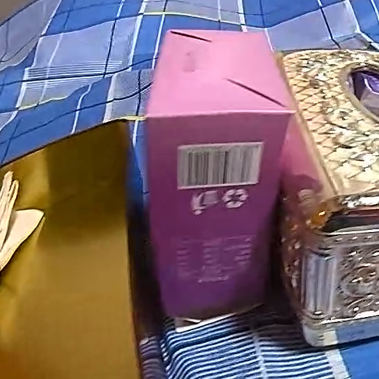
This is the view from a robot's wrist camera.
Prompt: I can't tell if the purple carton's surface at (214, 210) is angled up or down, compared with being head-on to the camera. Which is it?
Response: down

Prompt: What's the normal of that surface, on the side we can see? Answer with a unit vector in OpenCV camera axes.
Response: x=0.03, y=0.60, z=-0.80

